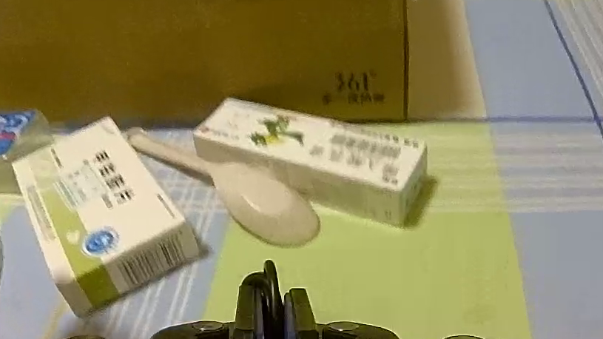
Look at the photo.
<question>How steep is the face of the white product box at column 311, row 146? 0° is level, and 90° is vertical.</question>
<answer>1°</answer>
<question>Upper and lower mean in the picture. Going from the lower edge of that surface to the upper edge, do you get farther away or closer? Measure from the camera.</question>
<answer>farther away</answer>
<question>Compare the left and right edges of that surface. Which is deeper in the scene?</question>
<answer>the left edge</answer>
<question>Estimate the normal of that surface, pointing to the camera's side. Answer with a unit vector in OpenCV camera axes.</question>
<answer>(-0.12, -0.74, -0.67)</answer>
